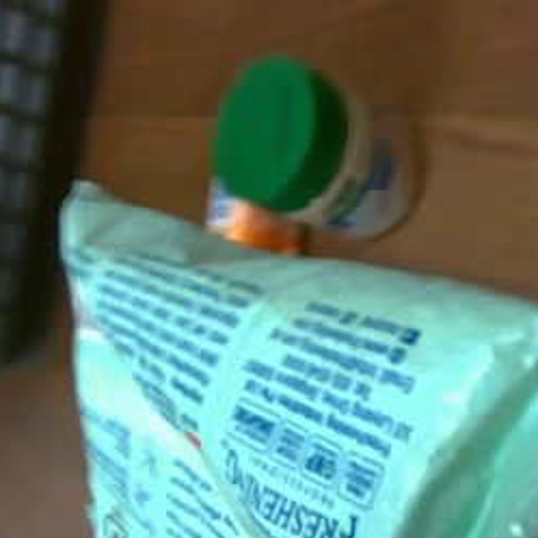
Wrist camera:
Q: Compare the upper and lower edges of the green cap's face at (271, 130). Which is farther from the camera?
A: The upper edge.
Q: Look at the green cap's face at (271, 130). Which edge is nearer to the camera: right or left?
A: The right edge.
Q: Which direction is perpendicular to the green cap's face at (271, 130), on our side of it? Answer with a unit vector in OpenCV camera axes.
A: x=-0.68, y=-0.17, z=-0.71
